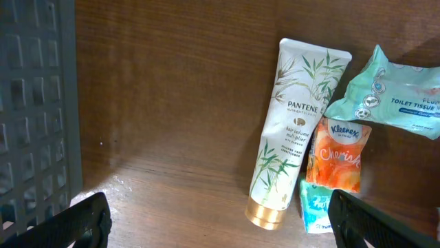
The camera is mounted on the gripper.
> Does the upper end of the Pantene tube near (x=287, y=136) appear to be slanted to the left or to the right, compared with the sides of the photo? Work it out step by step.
Ends: upper (x=316, y=44); lower (x=258, y=225)
Result: to the right
